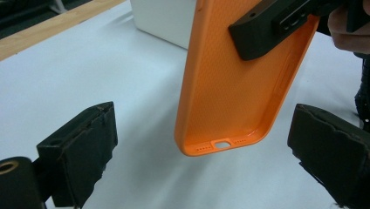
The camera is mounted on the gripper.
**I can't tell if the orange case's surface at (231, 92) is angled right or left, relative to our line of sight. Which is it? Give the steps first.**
Normal (right, down, forward): (0.40, 0.48, -0.78)
Result: Right.

